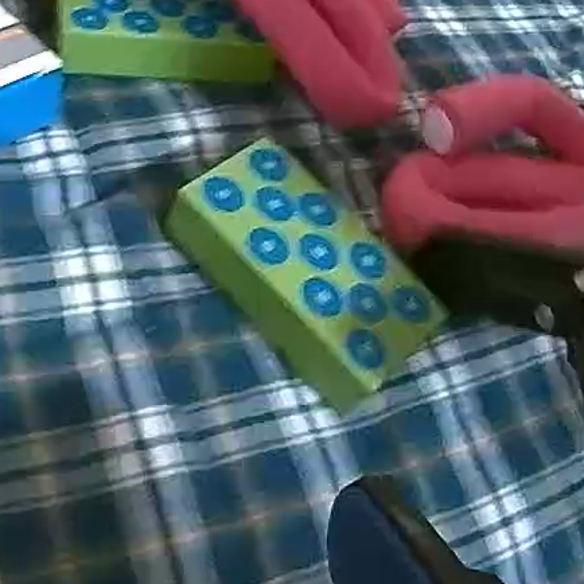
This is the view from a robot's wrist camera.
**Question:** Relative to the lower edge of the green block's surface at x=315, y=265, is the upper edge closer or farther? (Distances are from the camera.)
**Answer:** farther

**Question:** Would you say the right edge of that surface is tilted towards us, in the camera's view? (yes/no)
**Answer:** no

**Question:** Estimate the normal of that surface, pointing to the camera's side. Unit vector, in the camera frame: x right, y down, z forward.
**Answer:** [0.34, -0.50, -0.79]

